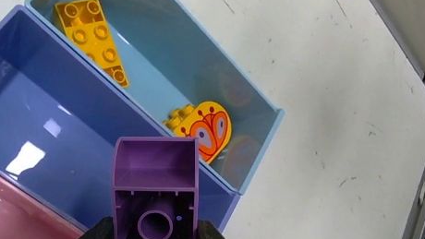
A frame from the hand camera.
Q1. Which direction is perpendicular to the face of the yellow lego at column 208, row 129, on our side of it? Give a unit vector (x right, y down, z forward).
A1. (0.60, -0.19, -0.78)

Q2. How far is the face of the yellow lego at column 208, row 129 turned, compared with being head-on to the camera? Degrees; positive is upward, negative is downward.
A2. 12

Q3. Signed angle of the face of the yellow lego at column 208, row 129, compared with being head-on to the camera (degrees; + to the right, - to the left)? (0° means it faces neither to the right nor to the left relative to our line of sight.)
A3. 37

